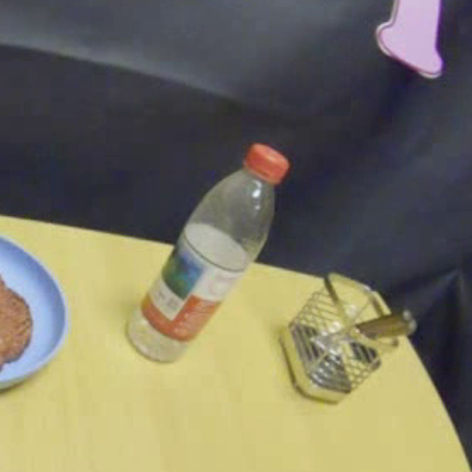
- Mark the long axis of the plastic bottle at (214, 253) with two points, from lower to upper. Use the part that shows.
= (145, 355) and (272, 148)
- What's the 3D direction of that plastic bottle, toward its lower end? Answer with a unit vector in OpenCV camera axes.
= (-0.49, 0.82, 0.28)
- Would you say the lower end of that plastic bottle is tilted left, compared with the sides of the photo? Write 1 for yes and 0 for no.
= 1
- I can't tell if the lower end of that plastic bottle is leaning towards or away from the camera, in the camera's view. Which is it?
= Away from the camera
